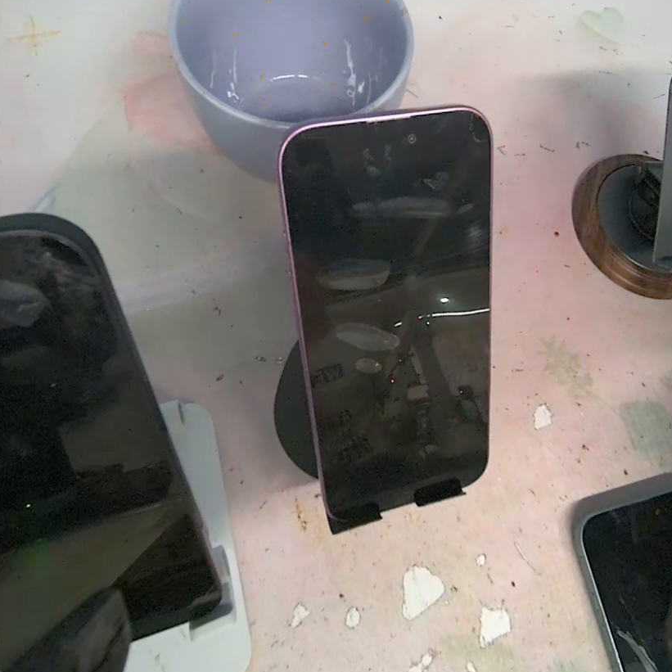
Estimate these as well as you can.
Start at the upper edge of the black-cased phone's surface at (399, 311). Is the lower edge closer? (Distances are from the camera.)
No
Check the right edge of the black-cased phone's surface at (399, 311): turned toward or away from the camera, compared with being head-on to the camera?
Away from the camera
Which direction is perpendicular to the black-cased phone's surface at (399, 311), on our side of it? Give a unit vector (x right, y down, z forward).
(0.20, 0.45, -0.87)
